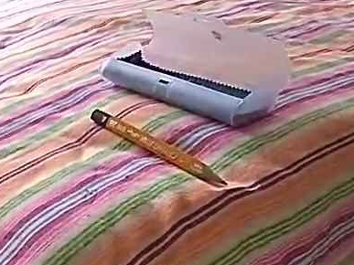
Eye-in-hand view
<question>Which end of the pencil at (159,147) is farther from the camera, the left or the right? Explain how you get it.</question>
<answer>Ends: right (226,184); left (91,112)
Axis, left to right (right, down, forward): [0.67, 0.35, -0.66]
Result: left</answer>
